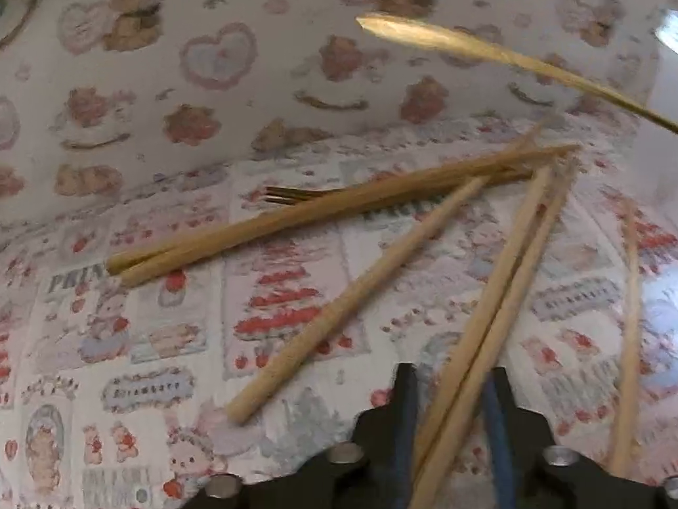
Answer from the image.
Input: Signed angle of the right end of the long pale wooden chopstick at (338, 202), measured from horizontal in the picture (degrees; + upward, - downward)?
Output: 16
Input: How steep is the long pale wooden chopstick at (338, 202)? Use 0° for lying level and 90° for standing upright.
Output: 2 degrees
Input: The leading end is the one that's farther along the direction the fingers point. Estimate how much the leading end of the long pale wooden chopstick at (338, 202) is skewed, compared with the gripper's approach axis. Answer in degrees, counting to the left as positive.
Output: -67
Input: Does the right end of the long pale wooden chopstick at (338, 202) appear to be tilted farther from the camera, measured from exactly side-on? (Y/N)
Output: Y
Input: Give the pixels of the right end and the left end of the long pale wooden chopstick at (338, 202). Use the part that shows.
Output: (575, 146) and (111, 282)
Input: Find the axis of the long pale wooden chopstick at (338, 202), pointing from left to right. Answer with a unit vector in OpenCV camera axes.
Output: (0.95, -0.30, 0.09)
